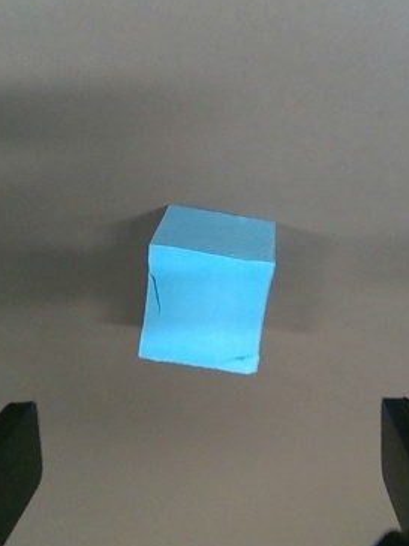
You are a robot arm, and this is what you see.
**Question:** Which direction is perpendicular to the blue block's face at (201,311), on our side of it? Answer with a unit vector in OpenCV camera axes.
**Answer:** x=-0.12, y=0.35, z=-0.93

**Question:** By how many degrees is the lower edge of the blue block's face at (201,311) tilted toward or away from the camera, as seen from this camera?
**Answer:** away from the camera by 25°

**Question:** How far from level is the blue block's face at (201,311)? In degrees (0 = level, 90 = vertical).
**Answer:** 4°

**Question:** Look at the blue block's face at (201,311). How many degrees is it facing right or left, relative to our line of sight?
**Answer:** left by 8°

